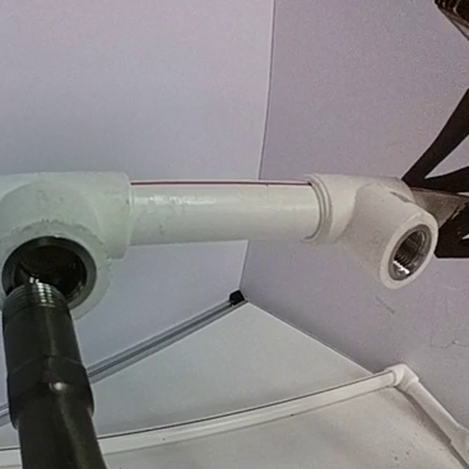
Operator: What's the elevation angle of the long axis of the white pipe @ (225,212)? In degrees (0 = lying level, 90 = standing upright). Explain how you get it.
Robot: Ends: right (320,211); left (130,216)
Axis, left to right (right, down, forward): x=0.87, y=-0.04, z=0.49
Up: x=0.15, y=-0.92, z=-0.36
Result: 0°
